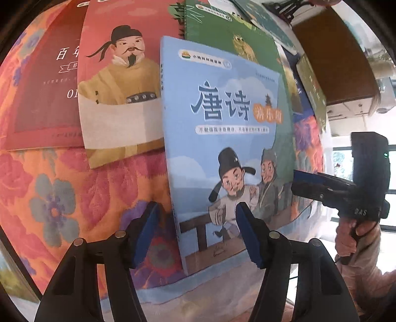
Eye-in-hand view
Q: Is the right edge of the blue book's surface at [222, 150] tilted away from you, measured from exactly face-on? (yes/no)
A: yes
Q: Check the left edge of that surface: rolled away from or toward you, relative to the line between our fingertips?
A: toward
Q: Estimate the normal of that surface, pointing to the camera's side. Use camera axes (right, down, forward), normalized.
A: x=0.44, y=0.05, z=-0.90
